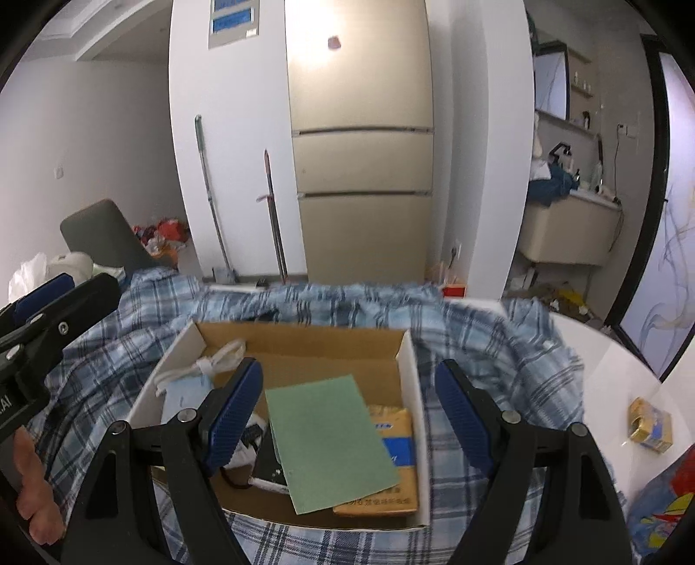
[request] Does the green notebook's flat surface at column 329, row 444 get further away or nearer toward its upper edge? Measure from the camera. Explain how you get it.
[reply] Normal (right, down, forward): x=0.15, y=-0.82, z=-0.55
Result: Further away
